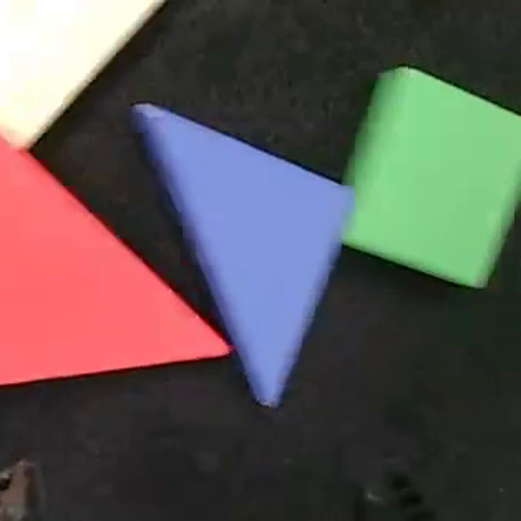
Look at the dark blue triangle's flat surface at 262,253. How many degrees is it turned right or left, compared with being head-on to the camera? right by 24 degrees
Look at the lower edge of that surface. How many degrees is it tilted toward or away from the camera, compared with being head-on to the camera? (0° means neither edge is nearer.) away from the camera by 7 degrees
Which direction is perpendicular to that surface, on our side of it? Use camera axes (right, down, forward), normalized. (0.40, 0.12, -0.91)
